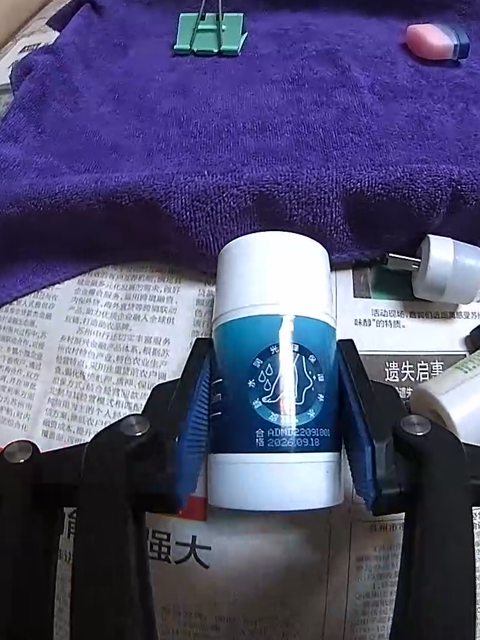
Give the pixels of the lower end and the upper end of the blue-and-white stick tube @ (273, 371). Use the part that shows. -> (267, 510) and (279, 231)
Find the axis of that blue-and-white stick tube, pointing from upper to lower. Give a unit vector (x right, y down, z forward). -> (-0.07, 0.96, -0.26)
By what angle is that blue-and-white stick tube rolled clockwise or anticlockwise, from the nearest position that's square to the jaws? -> 3 deg clockwise.
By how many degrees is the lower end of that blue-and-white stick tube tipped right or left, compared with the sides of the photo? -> 2 deg left.
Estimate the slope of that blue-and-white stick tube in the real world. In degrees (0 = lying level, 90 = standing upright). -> 7 deg.
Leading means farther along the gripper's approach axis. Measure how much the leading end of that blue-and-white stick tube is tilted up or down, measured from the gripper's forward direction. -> 50 deg up.
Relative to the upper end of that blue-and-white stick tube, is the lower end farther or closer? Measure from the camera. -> Closer.
